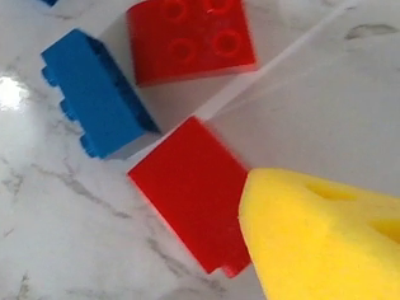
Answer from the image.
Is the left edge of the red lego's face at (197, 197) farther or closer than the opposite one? Farther.
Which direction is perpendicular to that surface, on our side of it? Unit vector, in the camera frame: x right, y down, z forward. [-0.15, -0.01, -0.99]
